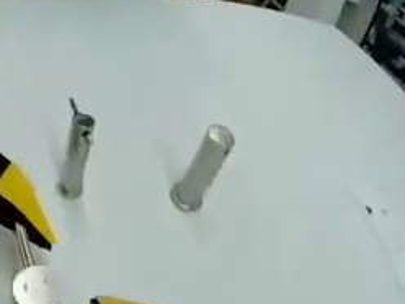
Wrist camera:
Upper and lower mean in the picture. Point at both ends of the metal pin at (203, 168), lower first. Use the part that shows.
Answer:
(179, 208) and (226, 127)
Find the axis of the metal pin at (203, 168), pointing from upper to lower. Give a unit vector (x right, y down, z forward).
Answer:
x=-0.39, y=0.69, z=0.61
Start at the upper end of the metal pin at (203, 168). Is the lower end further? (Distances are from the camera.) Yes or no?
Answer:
yes
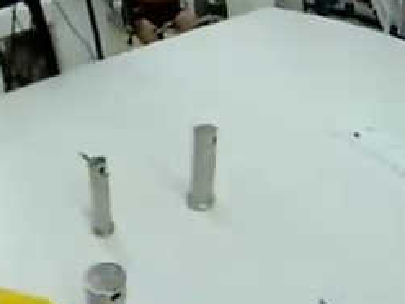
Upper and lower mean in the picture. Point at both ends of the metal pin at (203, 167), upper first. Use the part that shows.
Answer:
(205, 124) and (199, 210)
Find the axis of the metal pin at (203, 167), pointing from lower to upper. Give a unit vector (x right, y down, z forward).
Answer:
x=0.04, y=-0.86, z=-0.51
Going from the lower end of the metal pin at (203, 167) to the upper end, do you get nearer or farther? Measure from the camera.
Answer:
nearer
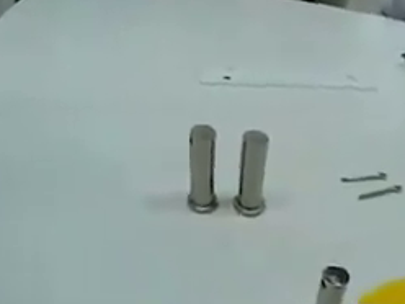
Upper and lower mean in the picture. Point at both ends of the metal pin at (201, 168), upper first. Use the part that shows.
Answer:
(203, 124) and (202, 211)
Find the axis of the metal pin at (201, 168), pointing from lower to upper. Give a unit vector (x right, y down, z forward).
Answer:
x=0.04, y=-0.82, z=-0.57
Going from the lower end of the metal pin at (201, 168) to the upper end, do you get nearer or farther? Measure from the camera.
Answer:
nearer
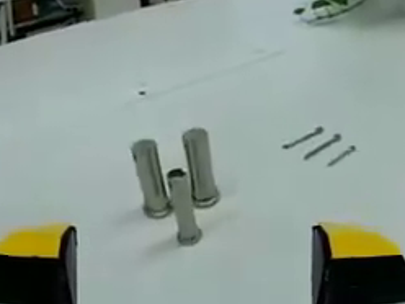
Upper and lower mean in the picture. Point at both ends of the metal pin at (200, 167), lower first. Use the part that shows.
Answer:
(207, 207) and (193, 128)
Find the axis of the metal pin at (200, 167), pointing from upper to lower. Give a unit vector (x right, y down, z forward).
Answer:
x=0.14, y=0.83, z=0.55
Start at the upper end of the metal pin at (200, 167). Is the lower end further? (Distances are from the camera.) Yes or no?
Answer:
yes
